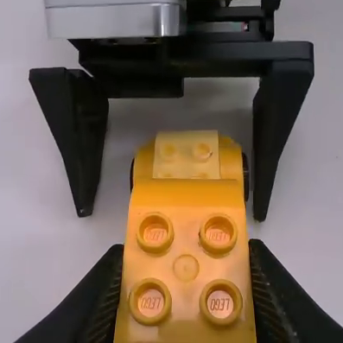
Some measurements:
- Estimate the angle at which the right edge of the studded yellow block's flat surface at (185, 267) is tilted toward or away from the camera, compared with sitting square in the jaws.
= away by 1 deg
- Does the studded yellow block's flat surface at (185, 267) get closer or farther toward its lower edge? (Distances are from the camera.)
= closer
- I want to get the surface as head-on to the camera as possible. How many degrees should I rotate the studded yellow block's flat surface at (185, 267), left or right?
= 0 deg
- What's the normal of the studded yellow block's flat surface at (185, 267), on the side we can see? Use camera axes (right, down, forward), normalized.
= [-0.03, -0.50, -0.87]
